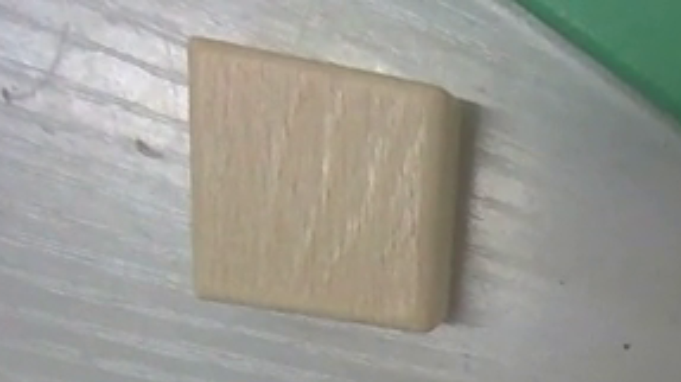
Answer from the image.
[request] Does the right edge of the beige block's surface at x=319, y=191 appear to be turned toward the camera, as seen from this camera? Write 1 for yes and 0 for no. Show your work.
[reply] Normal (right, down, forward): [-0.26, 0.00, -0.97]
Result: 1
